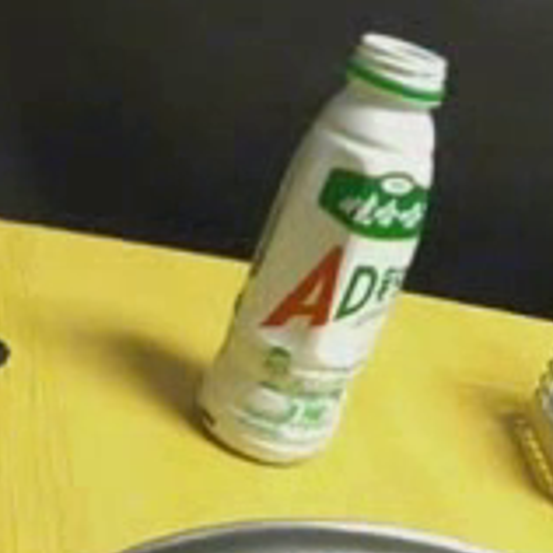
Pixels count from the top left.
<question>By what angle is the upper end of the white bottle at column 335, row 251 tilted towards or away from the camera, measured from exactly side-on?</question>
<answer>15° towards</answer>
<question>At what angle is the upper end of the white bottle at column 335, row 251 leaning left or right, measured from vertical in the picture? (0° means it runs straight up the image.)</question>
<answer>21° right</answer>
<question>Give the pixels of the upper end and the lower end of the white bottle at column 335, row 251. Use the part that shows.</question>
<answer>column 406, row 42 and column 250, row 456</answer>
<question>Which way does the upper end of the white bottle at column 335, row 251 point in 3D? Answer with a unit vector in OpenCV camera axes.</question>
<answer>x=0.31, y=-0.91, z=-0.28</answer>
